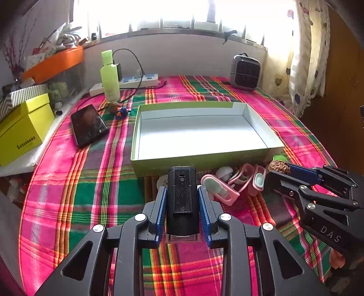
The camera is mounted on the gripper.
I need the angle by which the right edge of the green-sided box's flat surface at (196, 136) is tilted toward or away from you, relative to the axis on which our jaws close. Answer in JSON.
{"direction": "away", "degrees": 1}
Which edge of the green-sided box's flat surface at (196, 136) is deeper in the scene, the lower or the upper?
the upper edge
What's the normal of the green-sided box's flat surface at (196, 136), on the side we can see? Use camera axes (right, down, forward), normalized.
x=0.04, y=-0.70, z=-0.71
